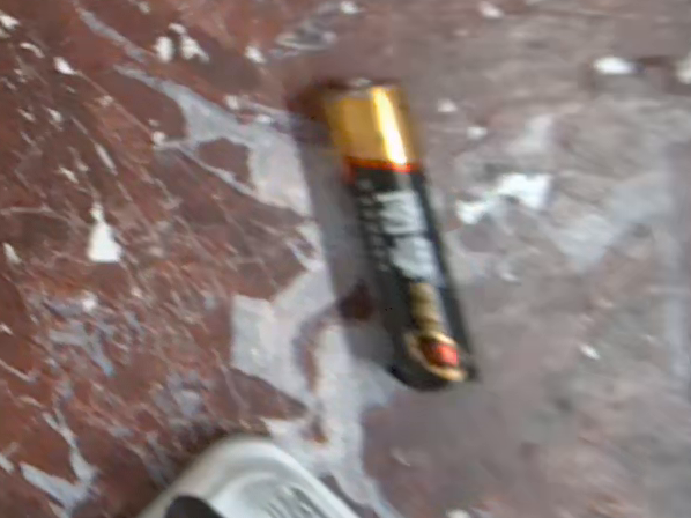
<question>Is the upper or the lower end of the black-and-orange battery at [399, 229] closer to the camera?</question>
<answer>The upper end.</answer>
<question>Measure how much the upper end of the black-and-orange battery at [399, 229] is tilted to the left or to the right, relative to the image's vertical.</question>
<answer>15° to the left.</answer>
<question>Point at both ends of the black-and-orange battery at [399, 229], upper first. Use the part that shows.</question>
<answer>[360, 82] and [442, 388]</answer>
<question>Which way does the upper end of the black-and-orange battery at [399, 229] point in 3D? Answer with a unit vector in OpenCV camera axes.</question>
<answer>(-0.18, -0.96, -0.20)</answer>
